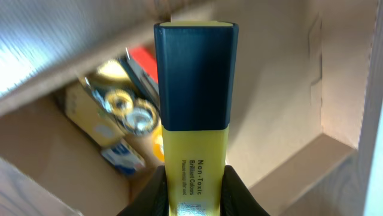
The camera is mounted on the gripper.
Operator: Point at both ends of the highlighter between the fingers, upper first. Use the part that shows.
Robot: column 198, row 21 and column 192, row 215
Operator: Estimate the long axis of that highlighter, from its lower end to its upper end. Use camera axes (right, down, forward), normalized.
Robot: x=0.02, y=-0.91, z=-0.42
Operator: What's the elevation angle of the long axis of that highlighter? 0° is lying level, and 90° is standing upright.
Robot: 2 degrees
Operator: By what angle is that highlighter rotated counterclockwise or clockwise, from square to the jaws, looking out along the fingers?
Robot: Clockwise by 1 degree
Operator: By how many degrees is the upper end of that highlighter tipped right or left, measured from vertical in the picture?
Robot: Right by 2 degrees
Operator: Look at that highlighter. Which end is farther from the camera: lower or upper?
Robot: The lower end
